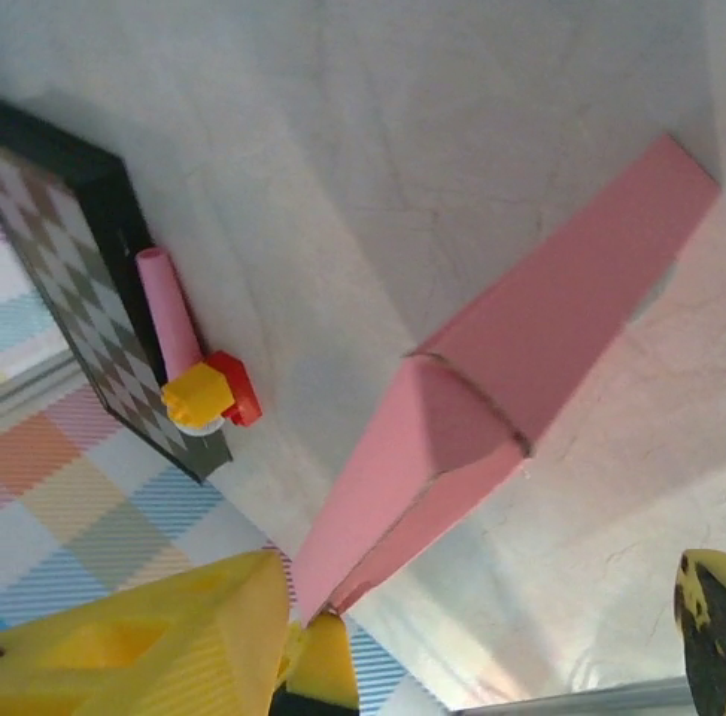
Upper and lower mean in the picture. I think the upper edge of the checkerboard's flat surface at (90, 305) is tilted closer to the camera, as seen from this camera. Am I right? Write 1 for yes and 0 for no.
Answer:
1
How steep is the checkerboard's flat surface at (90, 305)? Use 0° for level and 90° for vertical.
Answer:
0°
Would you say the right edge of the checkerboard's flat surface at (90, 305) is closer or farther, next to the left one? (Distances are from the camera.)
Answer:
Closer
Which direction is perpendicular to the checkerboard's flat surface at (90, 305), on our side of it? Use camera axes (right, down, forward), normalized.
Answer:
[-0.66, 0.55, -0.51]
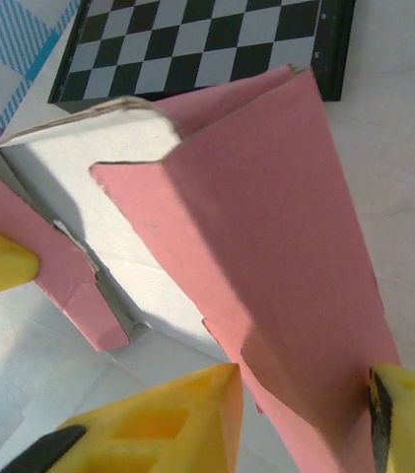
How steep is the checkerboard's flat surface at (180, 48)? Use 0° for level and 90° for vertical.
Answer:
0°
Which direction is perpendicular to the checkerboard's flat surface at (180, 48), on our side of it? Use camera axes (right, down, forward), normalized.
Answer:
[-0.56, -0.25, -0.79]
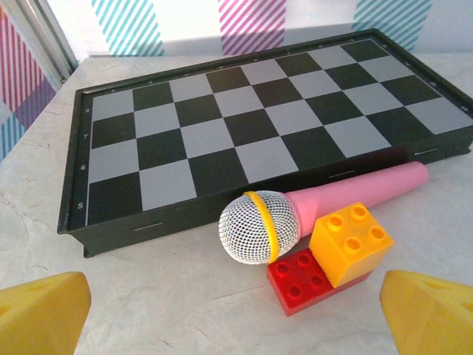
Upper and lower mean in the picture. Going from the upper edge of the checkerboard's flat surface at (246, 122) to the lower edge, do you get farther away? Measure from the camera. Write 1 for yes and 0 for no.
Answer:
0
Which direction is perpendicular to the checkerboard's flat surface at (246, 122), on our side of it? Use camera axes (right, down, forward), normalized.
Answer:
[-0.06, -0.63, -0.78]
